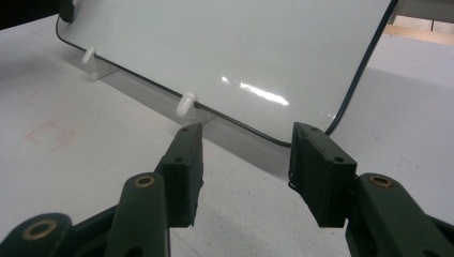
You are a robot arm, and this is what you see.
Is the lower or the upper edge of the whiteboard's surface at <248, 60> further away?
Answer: Upper.
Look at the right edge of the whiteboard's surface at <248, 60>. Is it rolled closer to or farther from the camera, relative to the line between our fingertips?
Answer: Closer.
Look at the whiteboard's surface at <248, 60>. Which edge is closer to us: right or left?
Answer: Right.
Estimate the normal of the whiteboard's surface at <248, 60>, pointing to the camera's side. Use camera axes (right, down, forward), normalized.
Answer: x=-0.44, y=-0.16, z=-0.89
